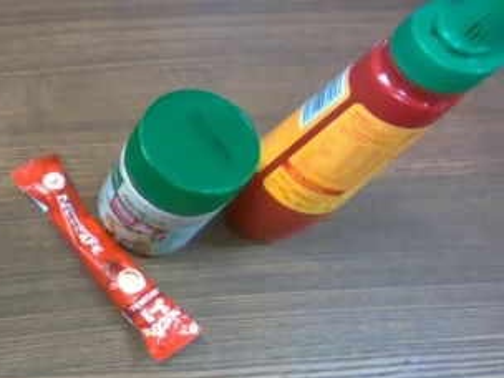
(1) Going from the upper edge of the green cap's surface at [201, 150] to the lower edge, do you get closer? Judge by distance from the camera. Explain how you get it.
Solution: Normal (right, down, forward): (0.41, -0.44, -0.80)
Result: Yes.
